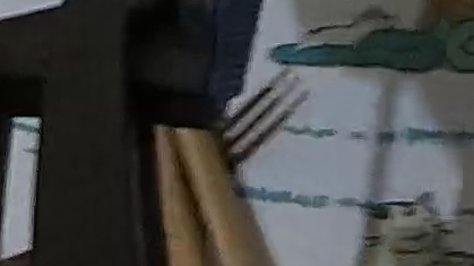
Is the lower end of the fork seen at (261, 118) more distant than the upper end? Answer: yes
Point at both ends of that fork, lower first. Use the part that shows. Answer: (221, 158) and (299, 77)
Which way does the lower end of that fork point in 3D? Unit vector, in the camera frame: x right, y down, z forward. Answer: (-0.64, 0.71, 0.28)
